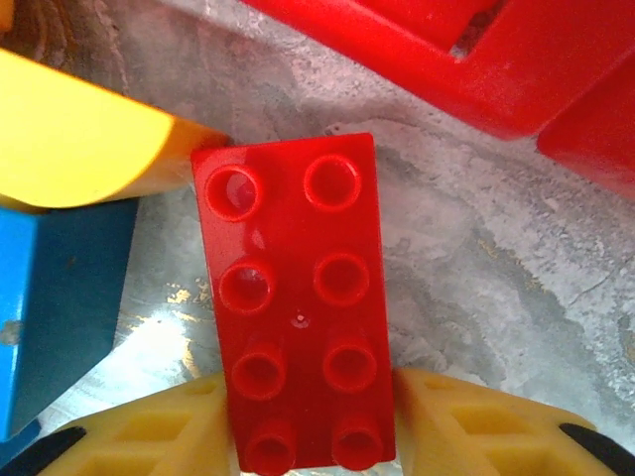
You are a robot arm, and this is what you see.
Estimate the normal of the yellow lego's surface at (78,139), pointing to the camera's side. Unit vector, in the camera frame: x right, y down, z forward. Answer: [-0.01, 0.21, -0.98]
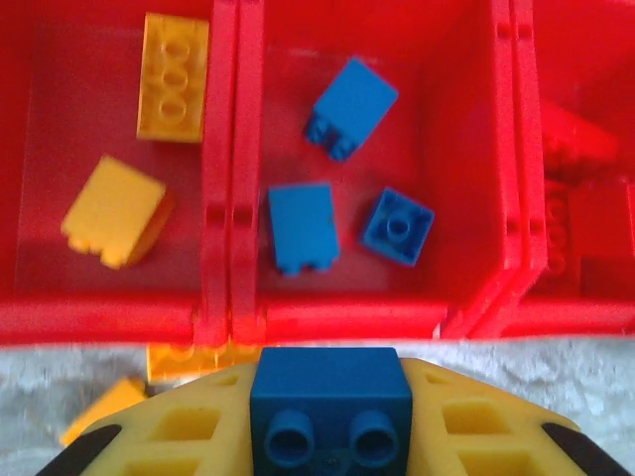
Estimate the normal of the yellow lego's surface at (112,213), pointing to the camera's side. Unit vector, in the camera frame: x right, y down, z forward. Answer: [0.19, -0.09, -0.98]
